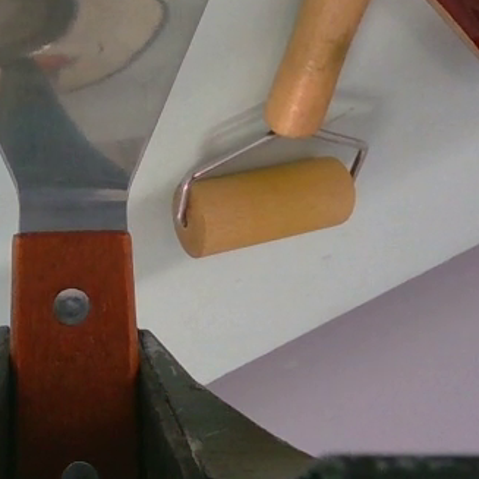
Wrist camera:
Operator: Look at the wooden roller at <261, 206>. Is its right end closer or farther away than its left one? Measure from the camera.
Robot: Farther away.
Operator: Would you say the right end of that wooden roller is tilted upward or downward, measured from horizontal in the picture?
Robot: Up.
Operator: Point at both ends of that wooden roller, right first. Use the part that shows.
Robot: <353, 185> and <175, 226>
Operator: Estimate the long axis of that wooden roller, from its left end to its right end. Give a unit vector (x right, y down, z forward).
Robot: (0.85, -0.21, 0.48)
